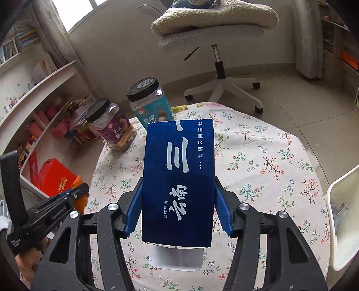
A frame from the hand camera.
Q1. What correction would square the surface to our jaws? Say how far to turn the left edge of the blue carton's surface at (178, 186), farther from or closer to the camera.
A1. Turn it 7° closer to the camera.

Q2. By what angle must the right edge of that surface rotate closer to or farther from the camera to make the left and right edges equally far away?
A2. Turn it 7° farther from the camera.

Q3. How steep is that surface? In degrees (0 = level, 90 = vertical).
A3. 28°.

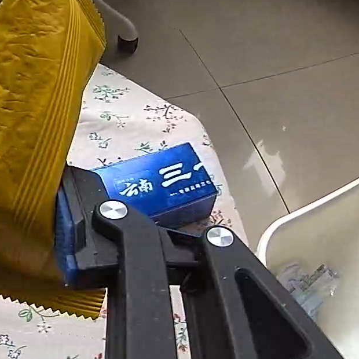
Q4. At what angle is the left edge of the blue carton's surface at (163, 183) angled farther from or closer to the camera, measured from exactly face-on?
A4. 15° closer to the camera.

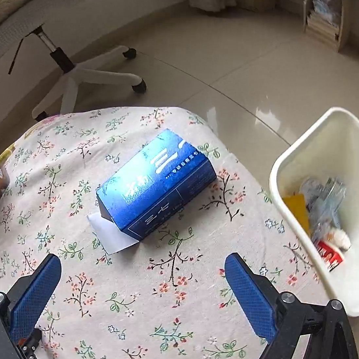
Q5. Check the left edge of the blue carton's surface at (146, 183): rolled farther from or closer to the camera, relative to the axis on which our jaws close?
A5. Farther from the camera.

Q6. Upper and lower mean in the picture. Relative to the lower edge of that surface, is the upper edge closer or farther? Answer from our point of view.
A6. Farther.

